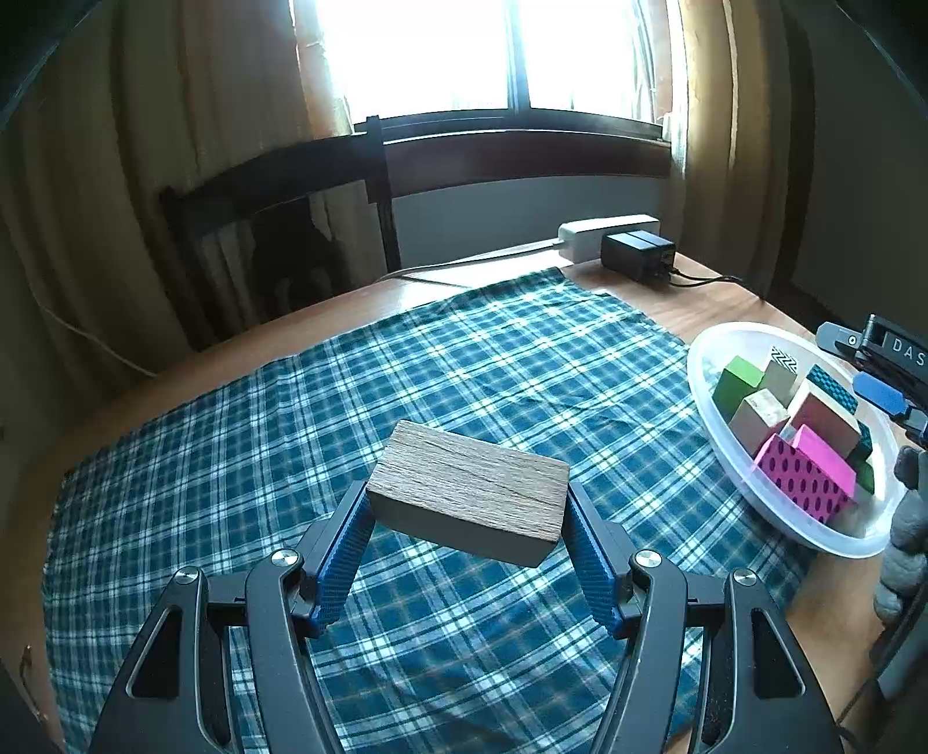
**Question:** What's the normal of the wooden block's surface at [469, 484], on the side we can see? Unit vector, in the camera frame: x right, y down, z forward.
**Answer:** [0.06, -0.70, -0.71]

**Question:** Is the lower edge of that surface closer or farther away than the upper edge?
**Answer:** Closer

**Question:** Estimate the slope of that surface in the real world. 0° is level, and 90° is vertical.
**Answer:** 10°

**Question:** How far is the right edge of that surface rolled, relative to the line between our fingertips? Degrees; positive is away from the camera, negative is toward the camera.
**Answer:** 3

